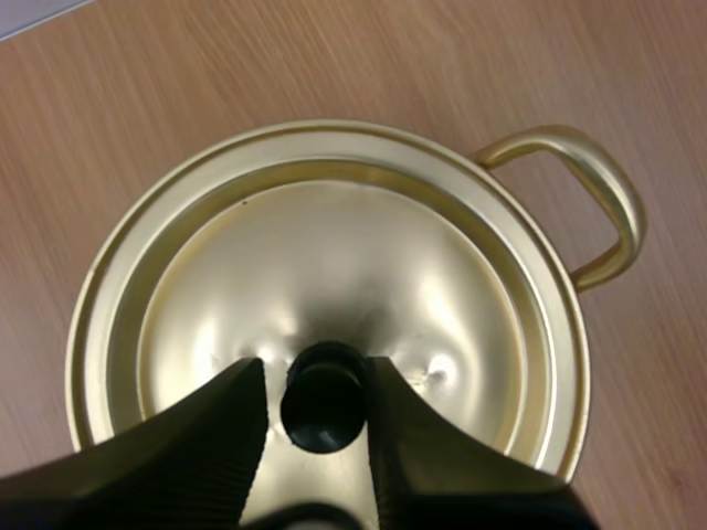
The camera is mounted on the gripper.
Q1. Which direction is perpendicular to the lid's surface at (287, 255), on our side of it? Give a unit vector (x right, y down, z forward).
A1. (-0.06, 0.01, -1.00)

